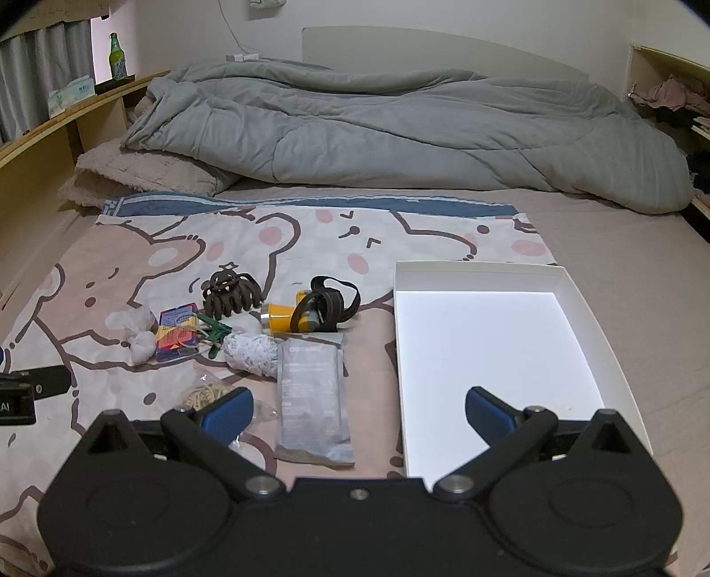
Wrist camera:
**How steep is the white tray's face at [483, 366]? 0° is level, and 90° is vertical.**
3°.

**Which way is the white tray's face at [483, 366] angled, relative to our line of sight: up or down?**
Up.

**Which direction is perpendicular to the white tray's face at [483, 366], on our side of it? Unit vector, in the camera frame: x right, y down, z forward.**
[-0.03, -0.75, -0.66]

